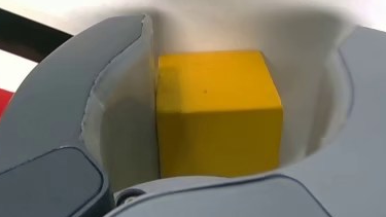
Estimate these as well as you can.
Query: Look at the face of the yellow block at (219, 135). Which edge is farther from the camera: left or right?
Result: right
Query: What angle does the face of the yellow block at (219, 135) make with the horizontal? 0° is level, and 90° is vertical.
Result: 10 deg
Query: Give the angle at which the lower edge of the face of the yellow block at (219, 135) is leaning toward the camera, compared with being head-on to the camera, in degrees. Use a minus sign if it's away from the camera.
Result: -30
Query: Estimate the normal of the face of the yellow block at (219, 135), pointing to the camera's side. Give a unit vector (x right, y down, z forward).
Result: [0.08, 0.44, -0.90]
